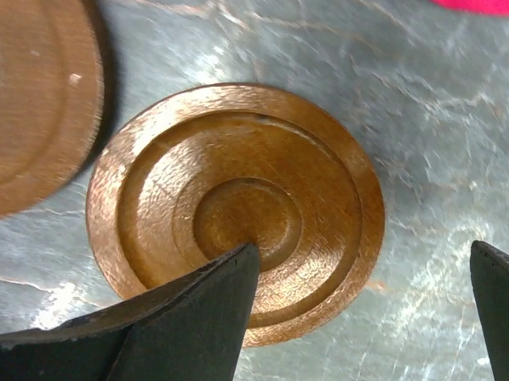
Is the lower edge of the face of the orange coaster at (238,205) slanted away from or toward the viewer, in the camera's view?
Away from the viewer
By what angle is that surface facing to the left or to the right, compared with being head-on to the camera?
To the left by 6°
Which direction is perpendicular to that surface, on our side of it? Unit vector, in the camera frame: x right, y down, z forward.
[-0.07, 0.28, -0.96]
